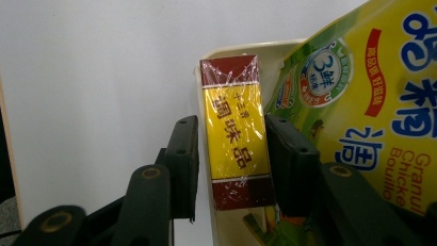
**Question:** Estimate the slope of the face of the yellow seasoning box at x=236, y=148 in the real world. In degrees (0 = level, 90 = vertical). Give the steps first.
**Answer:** Normal (right, down, forward): (0.02, -0.09, -1.00)
Up: (0.18, 0.02, -0.98)
Result: 12 degrees

